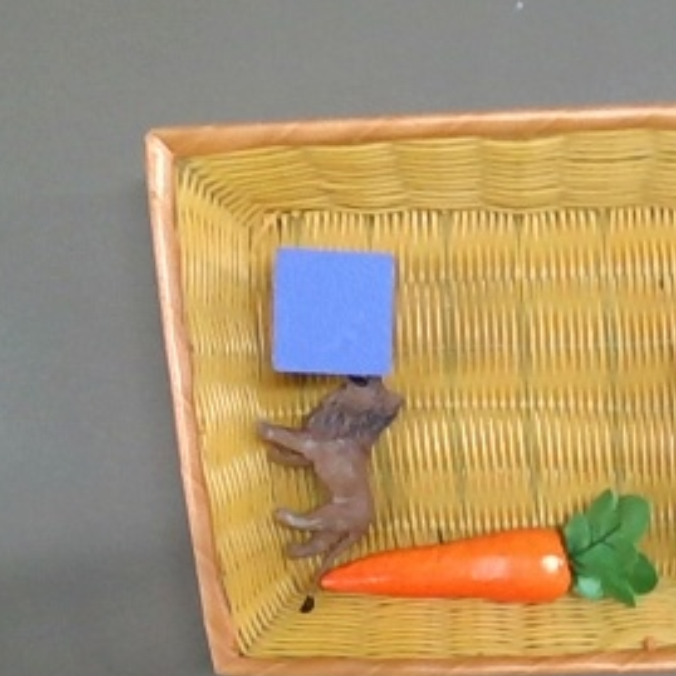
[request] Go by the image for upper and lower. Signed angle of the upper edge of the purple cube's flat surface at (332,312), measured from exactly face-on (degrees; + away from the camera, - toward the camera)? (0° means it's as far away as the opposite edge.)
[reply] 1
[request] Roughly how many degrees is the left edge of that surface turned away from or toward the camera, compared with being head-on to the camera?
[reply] 3 deg away
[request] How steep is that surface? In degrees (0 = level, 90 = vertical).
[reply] 7 deg
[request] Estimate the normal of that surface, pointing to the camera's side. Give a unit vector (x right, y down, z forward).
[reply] x=-0.04, y=0.00, z=-1.00
